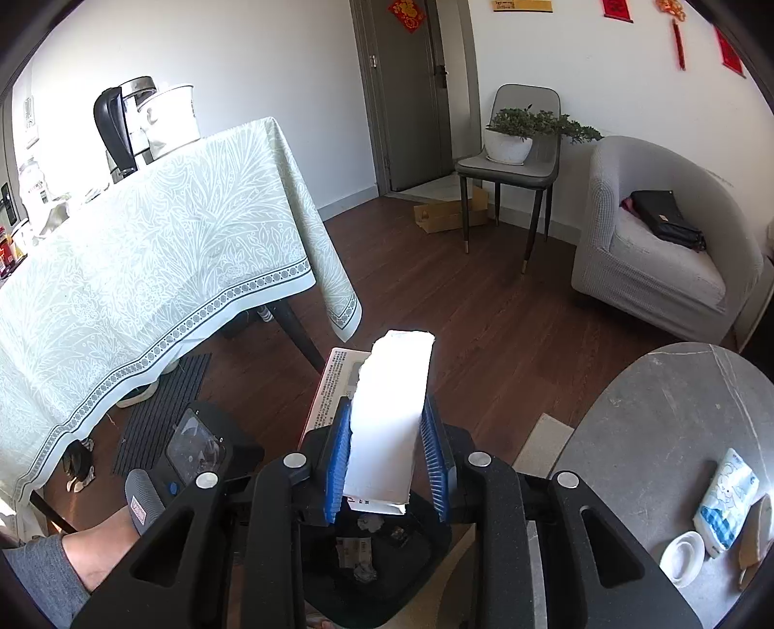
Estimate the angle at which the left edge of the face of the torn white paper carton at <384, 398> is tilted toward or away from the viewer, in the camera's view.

0°

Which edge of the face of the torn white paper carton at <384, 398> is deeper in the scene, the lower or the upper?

upper

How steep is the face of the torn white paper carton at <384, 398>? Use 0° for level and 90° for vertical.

13°

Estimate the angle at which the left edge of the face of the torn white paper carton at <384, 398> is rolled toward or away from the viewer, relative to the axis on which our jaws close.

0°

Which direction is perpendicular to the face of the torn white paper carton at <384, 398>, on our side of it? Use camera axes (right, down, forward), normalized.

[0.00, -0.63, -0.78]

